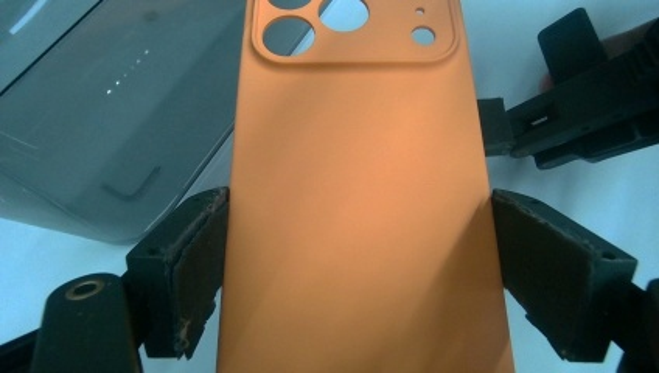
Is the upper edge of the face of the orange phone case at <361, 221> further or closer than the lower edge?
Further.
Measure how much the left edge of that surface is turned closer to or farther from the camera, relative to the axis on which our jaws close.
Closer by 1°.
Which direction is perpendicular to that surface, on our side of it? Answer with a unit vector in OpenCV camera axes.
(0.02, -0.24, -0.97)
